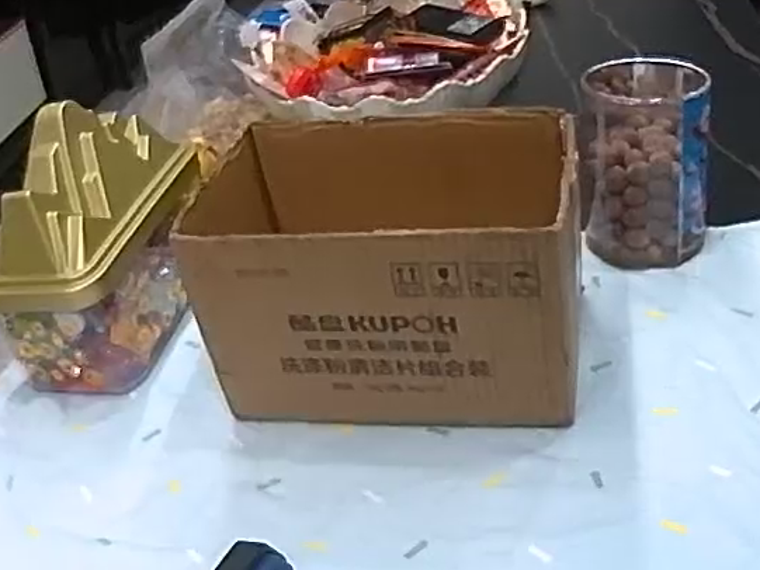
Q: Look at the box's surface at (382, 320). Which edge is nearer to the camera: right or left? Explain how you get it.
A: Normal (right, down, forward): [-0.23, 0.62, -0.75]
Result: right
